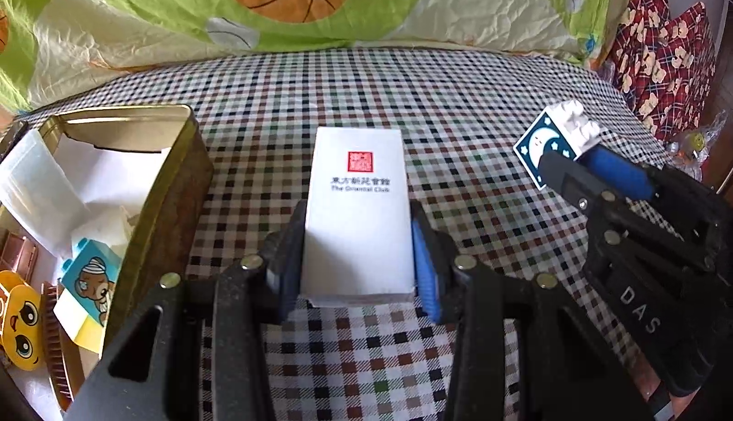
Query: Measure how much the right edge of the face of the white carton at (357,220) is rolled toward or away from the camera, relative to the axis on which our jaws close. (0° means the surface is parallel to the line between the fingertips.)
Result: Away by 2°
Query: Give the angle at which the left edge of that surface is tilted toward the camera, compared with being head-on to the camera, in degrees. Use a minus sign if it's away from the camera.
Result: 2
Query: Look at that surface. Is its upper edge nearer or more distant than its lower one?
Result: More distant
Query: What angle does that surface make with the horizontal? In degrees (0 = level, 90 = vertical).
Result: 11°
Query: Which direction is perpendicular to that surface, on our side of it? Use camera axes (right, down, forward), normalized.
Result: (0.07, -0.40, -0.91)
